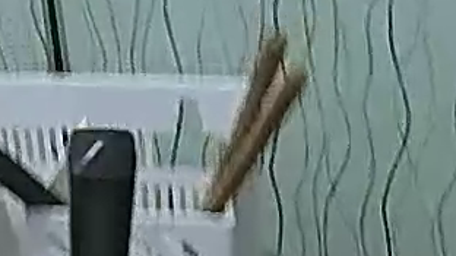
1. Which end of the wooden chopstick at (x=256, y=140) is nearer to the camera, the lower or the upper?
Upper.
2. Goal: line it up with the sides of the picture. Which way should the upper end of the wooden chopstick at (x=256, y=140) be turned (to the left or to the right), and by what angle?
Turn it left by 32°.
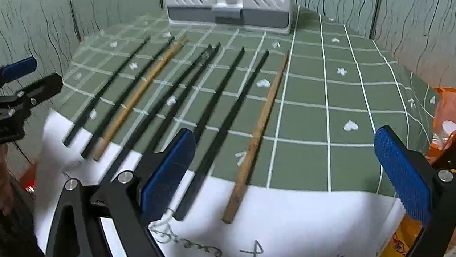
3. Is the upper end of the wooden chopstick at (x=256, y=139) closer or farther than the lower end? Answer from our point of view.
Farther.
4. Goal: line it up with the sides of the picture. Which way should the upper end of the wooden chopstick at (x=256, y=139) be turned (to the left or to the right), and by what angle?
Turn it left by 19°.
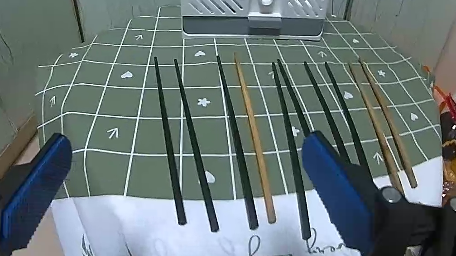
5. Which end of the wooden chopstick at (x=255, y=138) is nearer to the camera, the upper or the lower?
Lower.
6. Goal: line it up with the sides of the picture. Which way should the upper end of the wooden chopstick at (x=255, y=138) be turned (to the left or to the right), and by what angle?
Turn it right by 12°.
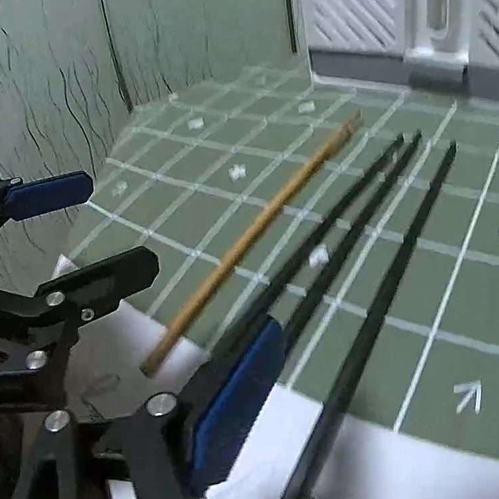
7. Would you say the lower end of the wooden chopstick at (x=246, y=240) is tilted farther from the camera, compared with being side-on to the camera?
No.
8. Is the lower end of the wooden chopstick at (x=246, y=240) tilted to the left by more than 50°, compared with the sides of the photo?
No.
